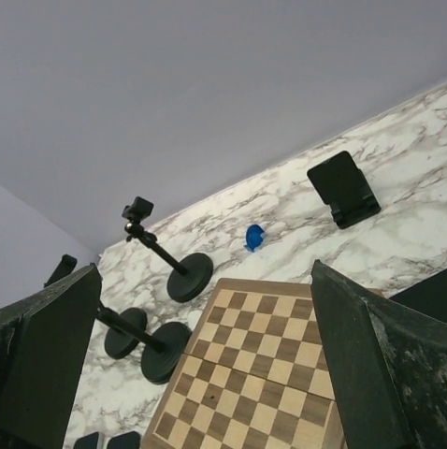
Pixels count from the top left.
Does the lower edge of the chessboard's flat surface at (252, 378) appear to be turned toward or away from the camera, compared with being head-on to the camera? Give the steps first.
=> Normal (right, down, forward): x=-0.59, y=-0.61, z=-0.53
Result: Toward the camera.
